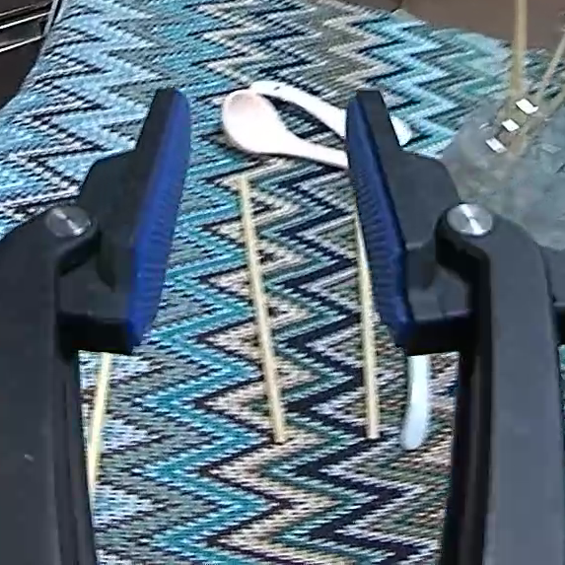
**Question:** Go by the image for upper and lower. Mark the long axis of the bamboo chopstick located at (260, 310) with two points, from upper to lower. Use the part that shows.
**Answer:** (241, 174) and (281, 443)

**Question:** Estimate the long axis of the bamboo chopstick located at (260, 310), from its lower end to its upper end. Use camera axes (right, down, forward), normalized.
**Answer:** [-0.15, -0.89, 0.42]

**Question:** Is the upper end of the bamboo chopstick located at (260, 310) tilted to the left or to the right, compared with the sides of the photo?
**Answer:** To the left

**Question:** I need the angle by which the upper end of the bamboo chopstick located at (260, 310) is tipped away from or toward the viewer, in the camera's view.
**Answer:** Away from the viewer by 24 deg

